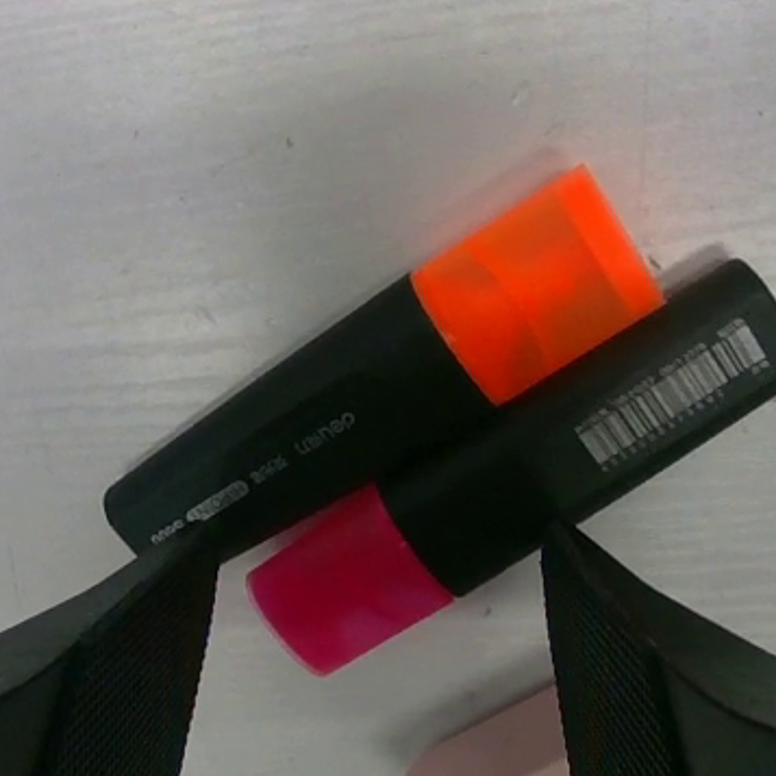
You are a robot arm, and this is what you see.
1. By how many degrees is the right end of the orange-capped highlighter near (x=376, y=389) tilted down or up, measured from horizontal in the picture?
32 degrees up
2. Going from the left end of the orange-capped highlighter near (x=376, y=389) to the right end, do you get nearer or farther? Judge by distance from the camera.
nearer
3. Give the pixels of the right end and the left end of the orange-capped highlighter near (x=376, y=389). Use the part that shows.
(x=627, y=234) and (x=125, y=544)
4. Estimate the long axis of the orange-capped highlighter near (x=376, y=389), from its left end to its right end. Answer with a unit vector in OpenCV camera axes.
x=0.83, y=-0.51, z=-0.24
